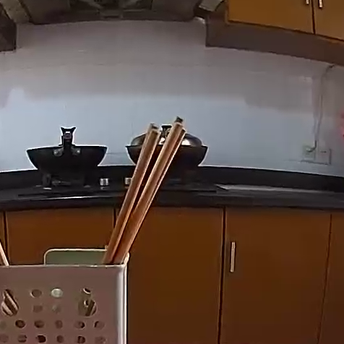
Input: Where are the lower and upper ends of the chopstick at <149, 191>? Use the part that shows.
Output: <116, 264> and <184, 119>
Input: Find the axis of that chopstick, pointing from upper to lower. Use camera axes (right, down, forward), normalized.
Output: (-0.43, 0.90, 0.12)
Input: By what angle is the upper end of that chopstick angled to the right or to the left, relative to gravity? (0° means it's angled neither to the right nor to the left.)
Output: To the right by 24°.
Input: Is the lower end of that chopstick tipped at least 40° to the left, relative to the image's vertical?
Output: No.
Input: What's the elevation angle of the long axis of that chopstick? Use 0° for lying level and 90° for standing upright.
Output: 65°.
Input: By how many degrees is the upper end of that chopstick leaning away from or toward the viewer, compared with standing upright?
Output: Toward the viewer by 8°.
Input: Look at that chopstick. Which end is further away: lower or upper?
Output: The lower end.
